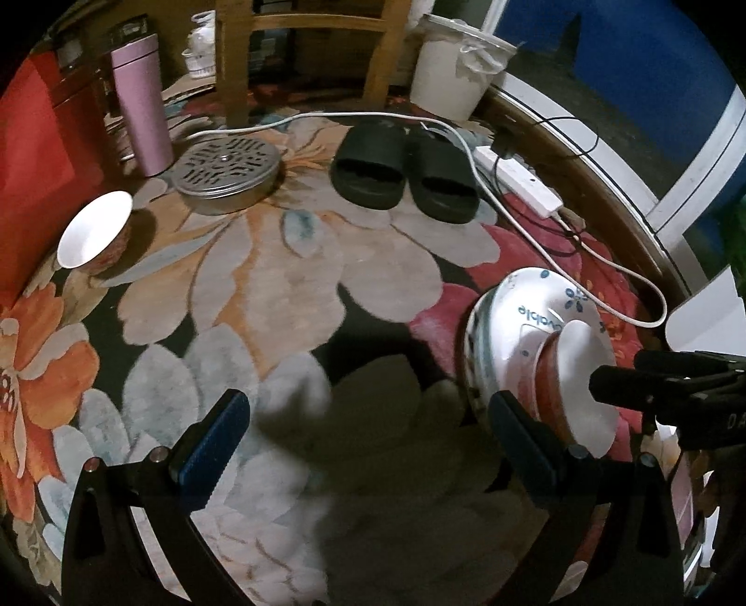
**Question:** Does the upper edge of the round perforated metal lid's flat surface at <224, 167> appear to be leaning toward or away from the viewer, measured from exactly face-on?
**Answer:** Away

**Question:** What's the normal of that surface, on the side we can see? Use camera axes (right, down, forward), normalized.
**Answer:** x=0.19, y=-0.51, z=-0.84

